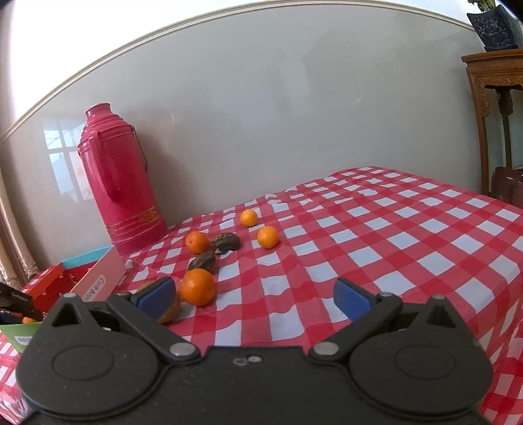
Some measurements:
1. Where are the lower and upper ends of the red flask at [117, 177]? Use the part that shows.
[144, 248] and [98, 103]
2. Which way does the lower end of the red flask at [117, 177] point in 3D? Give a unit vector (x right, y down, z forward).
x=0.24, y=0.92, z=0.30
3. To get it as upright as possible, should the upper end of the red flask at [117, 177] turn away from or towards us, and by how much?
Turn it away from us by 1 degree
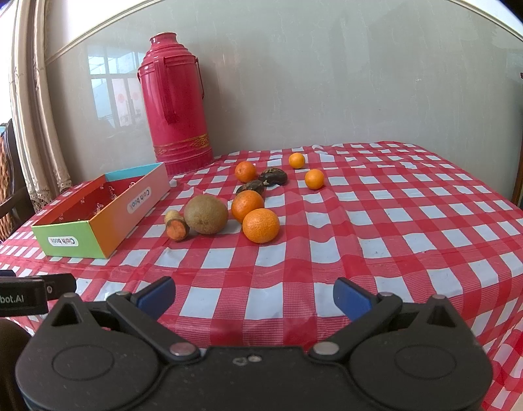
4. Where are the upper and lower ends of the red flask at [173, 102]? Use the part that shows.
[160, 33] and [189, 171]
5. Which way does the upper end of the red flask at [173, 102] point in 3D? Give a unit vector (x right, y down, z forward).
x=-0.13, y=-0.88, z=-0.46
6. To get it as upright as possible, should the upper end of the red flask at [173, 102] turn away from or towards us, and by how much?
Turn it away from us by 1 degree
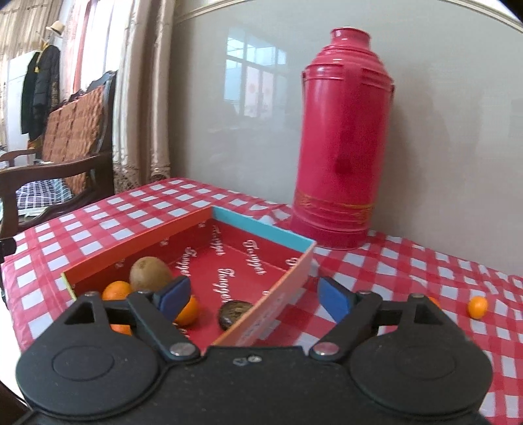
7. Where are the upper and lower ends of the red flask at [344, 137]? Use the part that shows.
[349, 27] and [327, 247]
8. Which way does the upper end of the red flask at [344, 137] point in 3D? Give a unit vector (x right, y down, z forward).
x=0.04, y=-0.91, z=-0.41
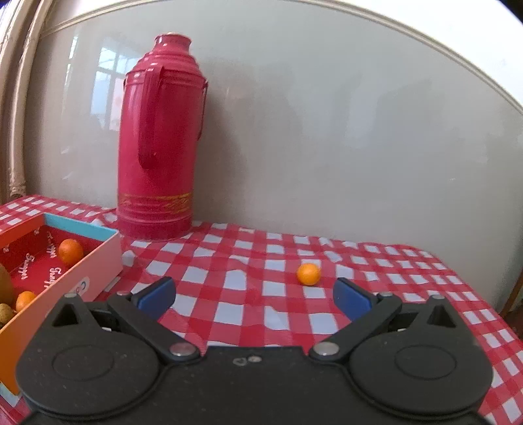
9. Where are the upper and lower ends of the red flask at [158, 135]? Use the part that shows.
[175, 34] and [155, 240]
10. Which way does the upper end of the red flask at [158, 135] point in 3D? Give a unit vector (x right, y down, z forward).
x=0.16, y=-0.93, z=-0.33
